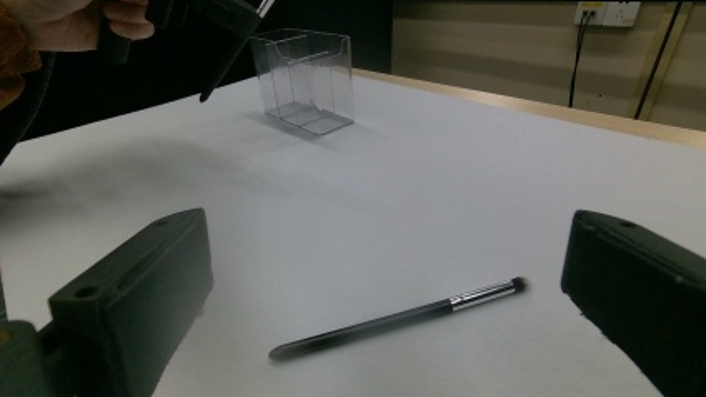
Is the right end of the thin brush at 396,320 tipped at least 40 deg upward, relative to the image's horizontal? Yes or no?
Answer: no
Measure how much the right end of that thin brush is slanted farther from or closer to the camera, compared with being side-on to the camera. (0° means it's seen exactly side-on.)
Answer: farther by 13 deg
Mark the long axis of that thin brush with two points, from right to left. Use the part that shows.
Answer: 526,283 and 268,356
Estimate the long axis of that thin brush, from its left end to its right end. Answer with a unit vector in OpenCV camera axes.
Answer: (0.96, -0.21, 0.17)
